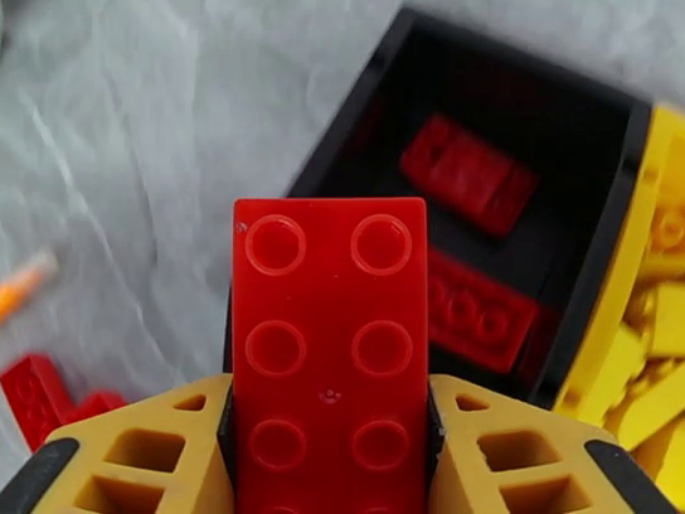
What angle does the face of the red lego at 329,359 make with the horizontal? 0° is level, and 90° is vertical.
12°
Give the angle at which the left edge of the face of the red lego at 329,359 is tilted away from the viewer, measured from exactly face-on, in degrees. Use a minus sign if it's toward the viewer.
4
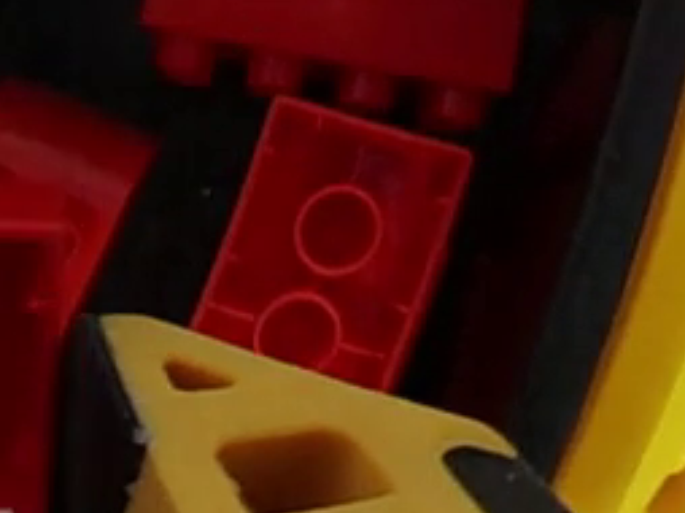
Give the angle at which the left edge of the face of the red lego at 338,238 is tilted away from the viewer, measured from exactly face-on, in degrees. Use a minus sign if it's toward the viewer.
-5
